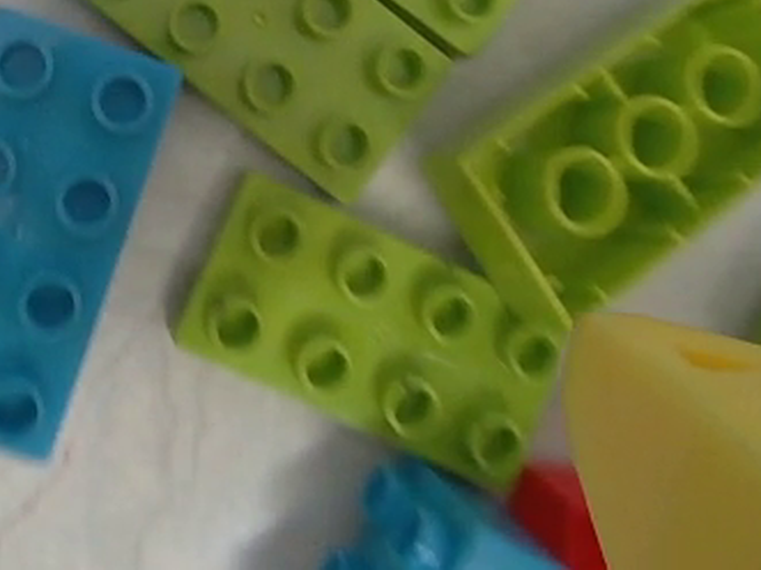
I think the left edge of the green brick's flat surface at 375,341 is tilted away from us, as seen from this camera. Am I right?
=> No.
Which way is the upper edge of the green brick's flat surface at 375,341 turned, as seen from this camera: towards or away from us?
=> Towards.
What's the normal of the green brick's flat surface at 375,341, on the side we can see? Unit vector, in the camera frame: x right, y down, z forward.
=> (0.27, 0.18, -0.94)
